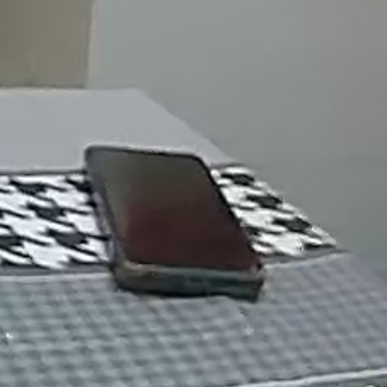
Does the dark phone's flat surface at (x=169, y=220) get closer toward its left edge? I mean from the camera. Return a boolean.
True

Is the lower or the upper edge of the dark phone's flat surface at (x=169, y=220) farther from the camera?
Upper

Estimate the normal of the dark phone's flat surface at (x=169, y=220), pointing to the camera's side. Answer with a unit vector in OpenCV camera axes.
[0.16, -0.92, -0.35]

